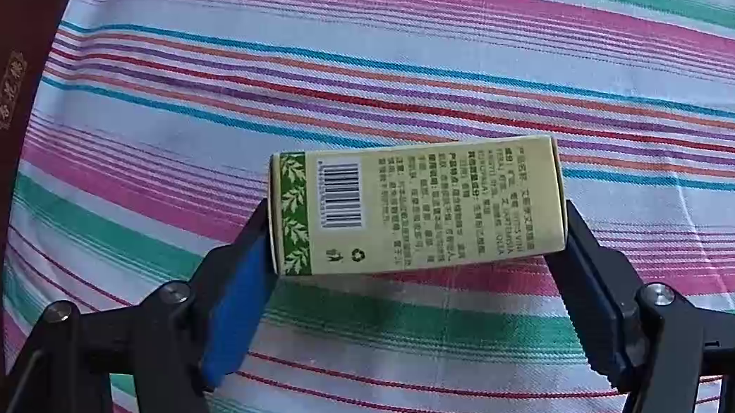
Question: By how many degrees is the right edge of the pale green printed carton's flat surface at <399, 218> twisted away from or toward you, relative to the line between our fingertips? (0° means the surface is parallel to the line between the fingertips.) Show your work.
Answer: Normal (right, down, forward): x=-0.09, y=-0.08, z=-0.99
Line between the fingertips: x=0.99, y=0.02, z=-0.10
Result: 0 degrees.

